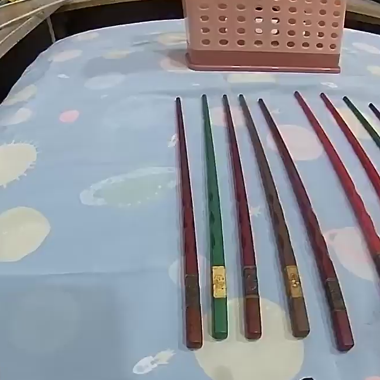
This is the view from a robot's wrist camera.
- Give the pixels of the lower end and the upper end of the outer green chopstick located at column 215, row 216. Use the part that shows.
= column 220, row 339 and column 203, row 95
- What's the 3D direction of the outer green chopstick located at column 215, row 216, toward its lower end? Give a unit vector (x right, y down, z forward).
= (0.00, 0.65, -0.76)
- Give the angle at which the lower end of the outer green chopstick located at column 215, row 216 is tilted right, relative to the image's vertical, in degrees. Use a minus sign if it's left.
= 4
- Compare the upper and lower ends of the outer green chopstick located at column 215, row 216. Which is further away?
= upper
